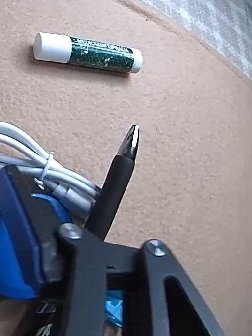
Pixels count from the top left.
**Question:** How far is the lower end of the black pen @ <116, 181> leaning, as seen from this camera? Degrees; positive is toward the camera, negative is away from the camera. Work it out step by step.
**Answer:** Ends: lower <92, 235>; upper <136, 125>
Axis, upper to lower (right, down, forward): [-0.34, 0.92, -0.18]
Result: 8

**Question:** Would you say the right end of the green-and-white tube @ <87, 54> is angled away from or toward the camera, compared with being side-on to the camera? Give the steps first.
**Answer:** Ends: right <142, 64>; left <32, 45>
Axis, left to right (right, down, forward): [0.81, 0.03, 0.59]
Result: away from the camera

